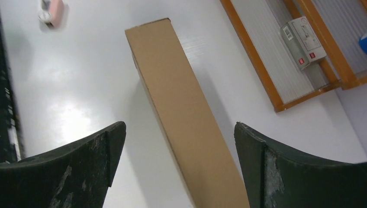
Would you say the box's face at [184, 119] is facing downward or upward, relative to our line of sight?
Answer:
upward
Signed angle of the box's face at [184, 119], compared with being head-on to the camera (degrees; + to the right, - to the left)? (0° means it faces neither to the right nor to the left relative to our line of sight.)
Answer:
7
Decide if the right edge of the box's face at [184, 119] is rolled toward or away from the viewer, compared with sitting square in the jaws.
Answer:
away from the viewer
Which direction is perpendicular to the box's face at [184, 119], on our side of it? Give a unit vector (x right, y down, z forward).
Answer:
(0.12, -0.23, -0.97)
